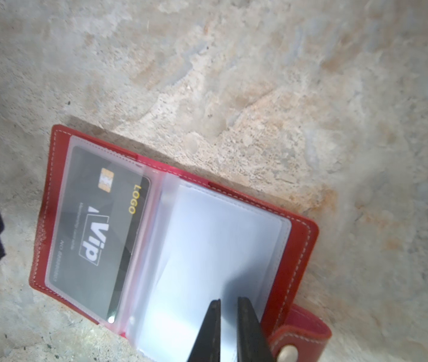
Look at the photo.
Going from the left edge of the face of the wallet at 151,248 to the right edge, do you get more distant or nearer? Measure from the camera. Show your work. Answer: Normal (right, down, forward): x=-0.30, y=0.01, z=-0.95
Result: nearer
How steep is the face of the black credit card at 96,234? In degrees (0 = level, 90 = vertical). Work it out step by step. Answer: Normal (right, down, forward): x=-0.31, y=0.00, z=-0.95
Up: x=-0.31, y=0.01, z=-0.95
Result: 0 degrees
